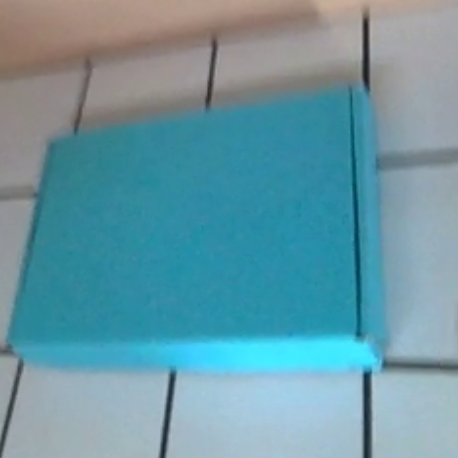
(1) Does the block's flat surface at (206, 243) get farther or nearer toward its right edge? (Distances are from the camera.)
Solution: nearer
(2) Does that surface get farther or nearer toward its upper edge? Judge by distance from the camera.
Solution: farther
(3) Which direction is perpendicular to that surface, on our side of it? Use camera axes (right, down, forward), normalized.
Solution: [-0.41, -0.36, -0.84]
